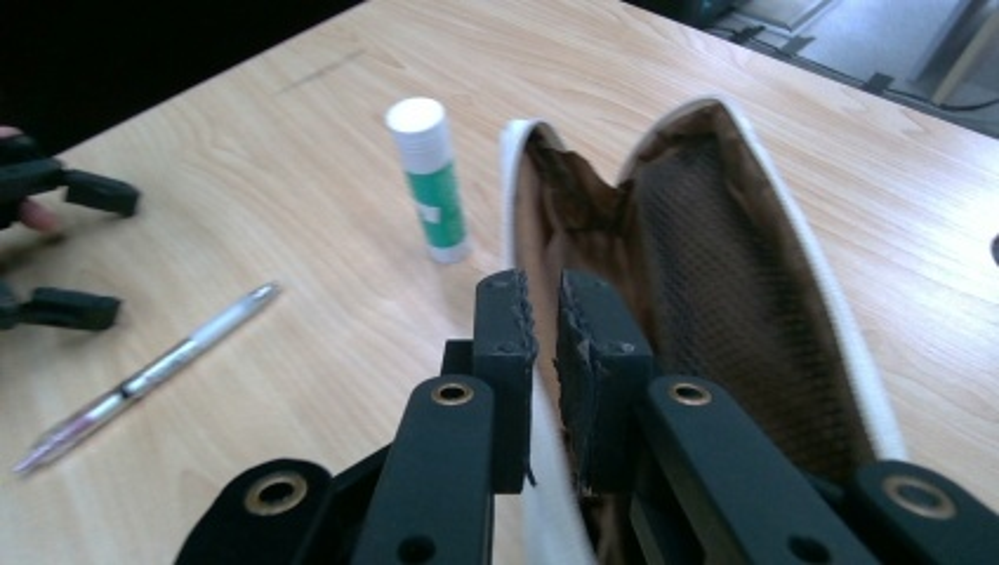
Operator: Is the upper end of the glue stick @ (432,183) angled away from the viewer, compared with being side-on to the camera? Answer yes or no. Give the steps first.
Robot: Ends: upper (409,98); lower (454,262)
Axis, lower to upper (right, down, forward): (-0.10, -0.60, -0.79)
Result: No
